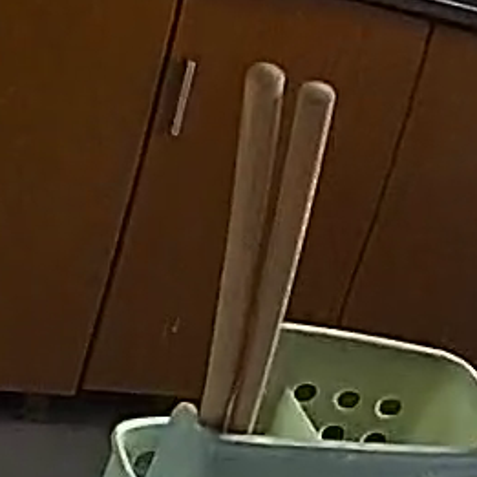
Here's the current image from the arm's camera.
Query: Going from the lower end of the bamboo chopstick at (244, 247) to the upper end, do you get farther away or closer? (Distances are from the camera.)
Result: closer
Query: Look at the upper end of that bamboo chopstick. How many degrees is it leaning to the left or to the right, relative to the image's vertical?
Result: to the right by 9 degrees
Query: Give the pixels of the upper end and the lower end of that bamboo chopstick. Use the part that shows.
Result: (268, 62) and (210, 430)
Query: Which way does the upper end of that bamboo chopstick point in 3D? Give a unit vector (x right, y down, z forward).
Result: x=0.11, y=-0.67, z=-0.73
